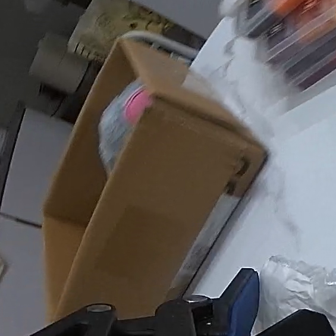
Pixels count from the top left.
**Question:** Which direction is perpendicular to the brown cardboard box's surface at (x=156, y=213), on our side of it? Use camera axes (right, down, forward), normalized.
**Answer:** (0.14, 0.46, -0.88)

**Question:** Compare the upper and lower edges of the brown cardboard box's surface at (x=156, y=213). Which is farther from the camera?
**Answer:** The lower edge.

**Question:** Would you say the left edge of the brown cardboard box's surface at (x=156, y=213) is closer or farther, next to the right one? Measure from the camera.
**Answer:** Closer.

